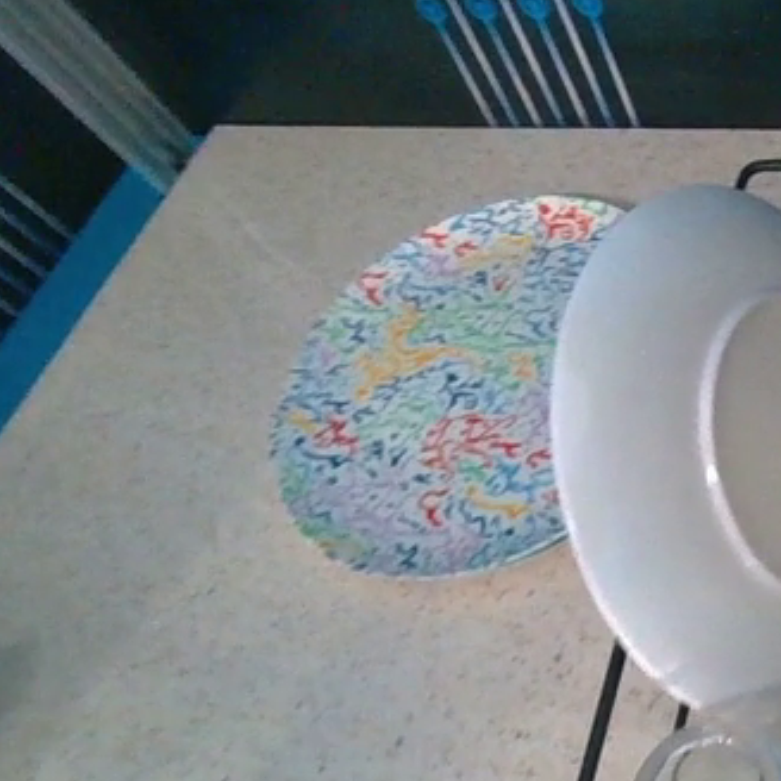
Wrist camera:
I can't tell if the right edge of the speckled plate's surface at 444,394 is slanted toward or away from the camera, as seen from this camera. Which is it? toward the camera
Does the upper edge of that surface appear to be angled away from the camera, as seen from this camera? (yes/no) yes
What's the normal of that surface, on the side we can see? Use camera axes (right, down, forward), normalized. [-0.51, -0.55, -0.66]
